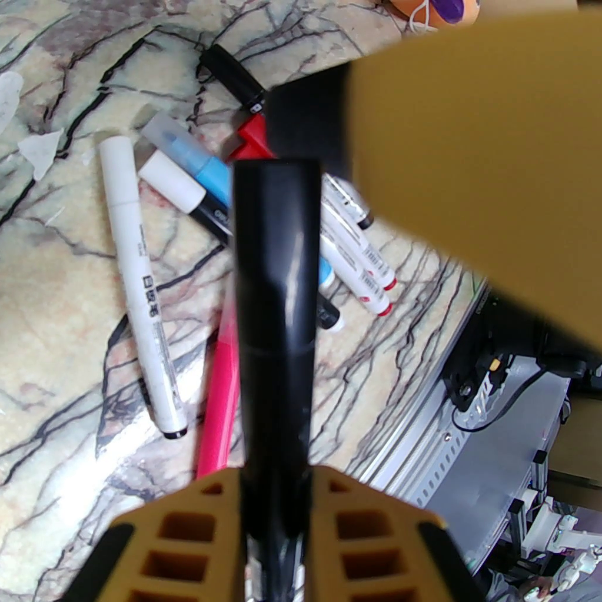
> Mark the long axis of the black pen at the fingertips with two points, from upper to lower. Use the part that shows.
(275, 159) and (277, 601)
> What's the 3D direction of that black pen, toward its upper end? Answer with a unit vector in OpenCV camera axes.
x=0.02, y=-0.94, z=-0.34
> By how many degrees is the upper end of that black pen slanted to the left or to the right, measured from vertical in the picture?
0 degrees
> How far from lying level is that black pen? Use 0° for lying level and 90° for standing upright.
12 degrees
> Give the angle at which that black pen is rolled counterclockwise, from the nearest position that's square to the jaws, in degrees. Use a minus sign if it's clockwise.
1
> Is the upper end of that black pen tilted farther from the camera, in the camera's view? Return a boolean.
False
